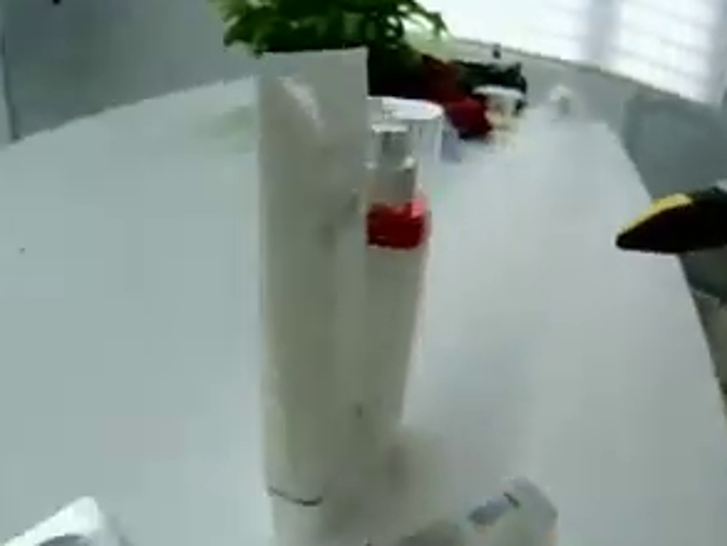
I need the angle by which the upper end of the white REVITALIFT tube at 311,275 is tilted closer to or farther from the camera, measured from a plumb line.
Farther by 2°.
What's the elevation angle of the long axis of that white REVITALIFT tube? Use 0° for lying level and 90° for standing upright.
88°.
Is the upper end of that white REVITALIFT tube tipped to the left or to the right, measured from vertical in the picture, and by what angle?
Right by 2°.
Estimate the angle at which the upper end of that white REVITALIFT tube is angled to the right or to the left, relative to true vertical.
0°.
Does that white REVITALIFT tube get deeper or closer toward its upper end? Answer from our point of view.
Closer.
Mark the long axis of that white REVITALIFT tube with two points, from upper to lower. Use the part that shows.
321,48 and 302,505
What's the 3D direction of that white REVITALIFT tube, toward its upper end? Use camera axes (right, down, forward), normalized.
(0.09, -0.90, -0.43)
